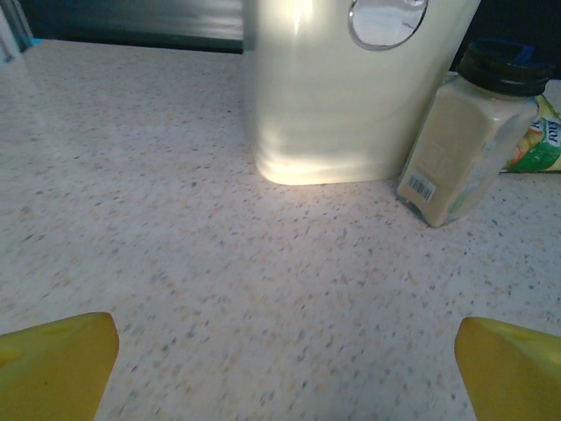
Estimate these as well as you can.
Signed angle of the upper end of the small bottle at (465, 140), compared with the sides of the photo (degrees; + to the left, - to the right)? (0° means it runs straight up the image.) -28
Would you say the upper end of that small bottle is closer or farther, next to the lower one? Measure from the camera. closer
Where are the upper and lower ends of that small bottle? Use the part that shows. (517, 43) and (422, 221)
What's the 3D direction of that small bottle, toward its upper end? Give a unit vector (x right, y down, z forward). (0.11, -0.73, -0.67)
